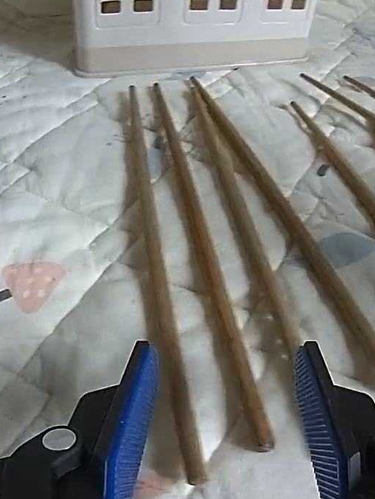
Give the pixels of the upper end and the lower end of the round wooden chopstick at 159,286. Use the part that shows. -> 130,85 and 198,483
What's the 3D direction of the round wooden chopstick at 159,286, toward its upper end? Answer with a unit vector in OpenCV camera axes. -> x=-0.17, y=-0.75, z=0.64
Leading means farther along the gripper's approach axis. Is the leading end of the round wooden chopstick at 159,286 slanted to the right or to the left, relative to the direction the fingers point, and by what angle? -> 15° left
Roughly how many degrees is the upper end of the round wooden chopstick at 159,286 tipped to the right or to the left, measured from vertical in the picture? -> 10° left
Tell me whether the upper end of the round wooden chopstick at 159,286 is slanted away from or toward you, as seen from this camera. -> Away
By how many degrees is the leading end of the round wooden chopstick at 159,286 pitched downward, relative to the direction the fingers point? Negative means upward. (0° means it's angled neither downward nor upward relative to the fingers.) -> -34
